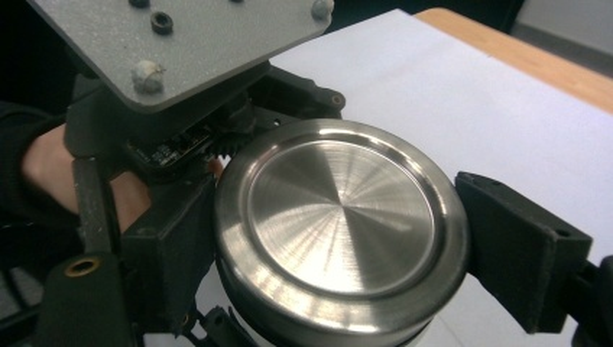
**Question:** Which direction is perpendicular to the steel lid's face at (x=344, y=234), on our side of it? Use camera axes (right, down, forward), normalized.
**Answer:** (0.08, -0.61, -0.79)

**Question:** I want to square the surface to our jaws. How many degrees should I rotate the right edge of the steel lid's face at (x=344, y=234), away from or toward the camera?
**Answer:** Turn it 4° toward the camera.

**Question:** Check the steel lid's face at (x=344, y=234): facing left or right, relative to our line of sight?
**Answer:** Right.

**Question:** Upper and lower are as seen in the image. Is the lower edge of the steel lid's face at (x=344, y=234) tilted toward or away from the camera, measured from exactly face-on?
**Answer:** Toward.

